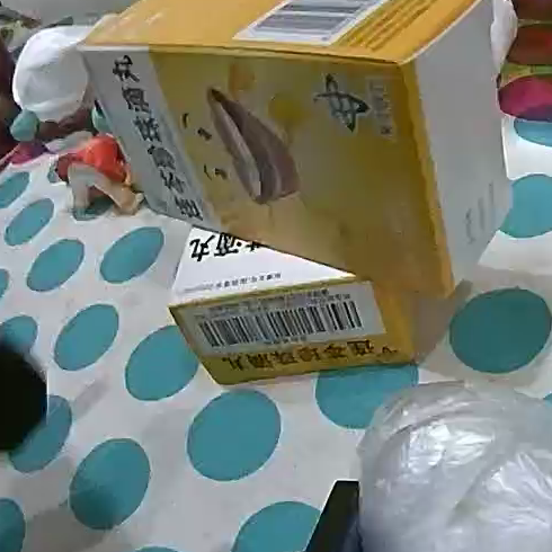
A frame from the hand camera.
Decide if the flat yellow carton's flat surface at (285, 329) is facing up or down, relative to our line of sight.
Down
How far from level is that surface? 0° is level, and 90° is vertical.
89 degrees
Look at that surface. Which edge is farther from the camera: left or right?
Left
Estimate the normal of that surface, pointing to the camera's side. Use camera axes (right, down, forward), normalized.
x=-0.14, y=0.71, z=-0.69
